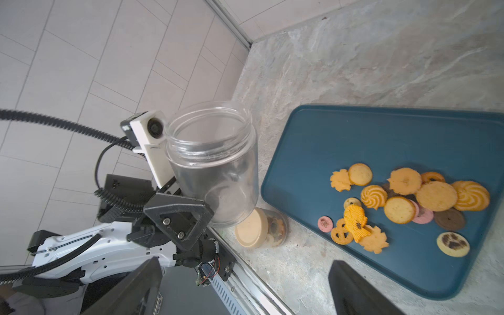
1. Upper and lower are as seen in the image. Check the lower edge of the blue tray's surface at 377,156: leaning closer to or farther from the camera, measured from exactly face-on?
closer to the camera
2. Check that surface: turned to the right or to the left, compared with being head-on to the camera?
to the left
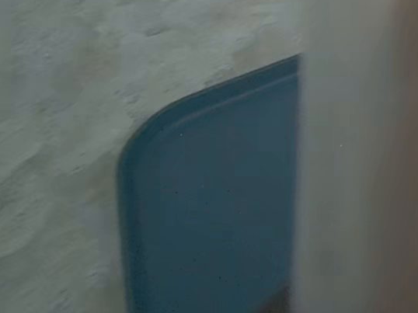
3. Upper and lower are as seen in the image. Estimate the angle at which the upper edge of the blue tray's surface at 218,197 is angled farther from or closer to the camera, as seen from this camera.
farther from the camera by 30 deg
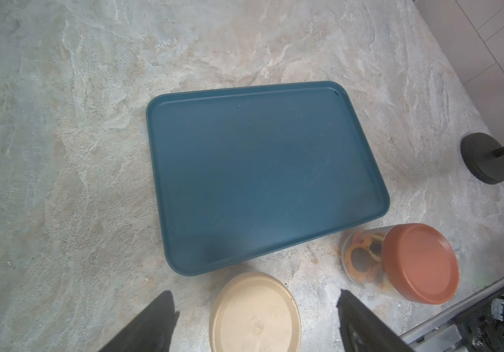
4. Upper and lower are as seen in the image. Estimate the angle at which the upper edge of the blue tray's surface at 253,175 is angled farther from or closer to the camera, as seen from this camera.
farther from the camera by 19 deg
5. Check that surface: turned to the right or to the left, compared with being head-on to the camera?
to the right
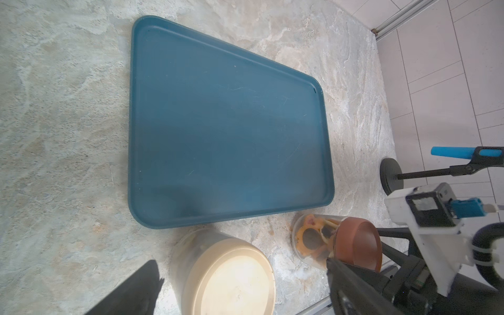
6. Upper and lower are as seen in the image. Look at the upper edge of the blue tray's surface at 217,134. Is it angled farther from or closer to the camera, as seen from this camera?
farther from the camera
